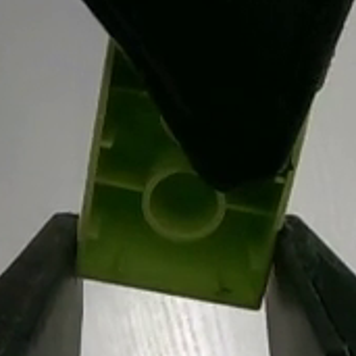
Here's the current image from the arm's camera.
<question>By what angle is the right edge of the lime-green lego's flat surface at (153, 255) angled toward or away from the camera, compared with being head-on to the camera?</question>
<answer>5° away from the camera</answer>
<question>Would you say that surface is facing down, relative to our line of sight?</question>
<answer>yes</answer>
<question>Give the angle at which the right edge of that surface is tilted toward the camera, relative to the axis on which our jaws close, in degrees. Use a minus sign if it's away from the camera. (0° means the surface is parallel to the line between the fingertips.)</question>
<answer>-6</answer>
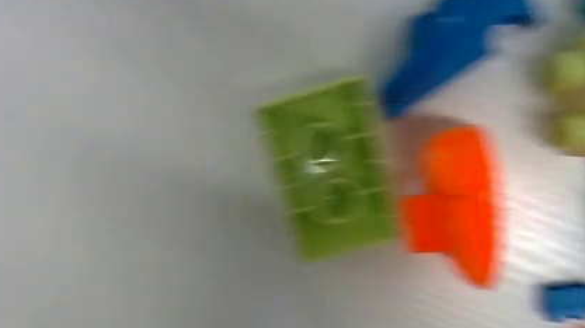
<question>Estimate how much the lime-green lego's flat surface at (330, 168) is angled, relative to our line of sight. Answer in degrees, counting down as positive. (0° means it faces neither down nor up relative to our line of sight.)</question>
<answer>-1</answer>
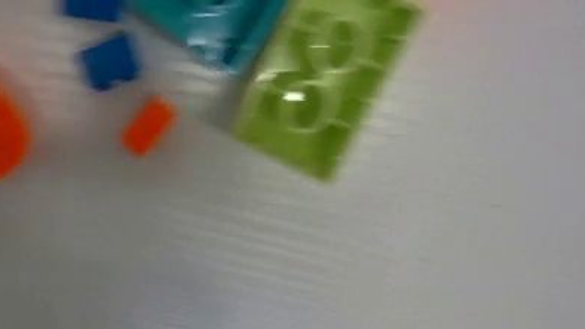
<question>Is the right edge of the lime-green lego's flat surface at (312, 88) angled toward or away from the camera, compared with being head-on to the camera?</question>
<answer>away from the camera</answer>
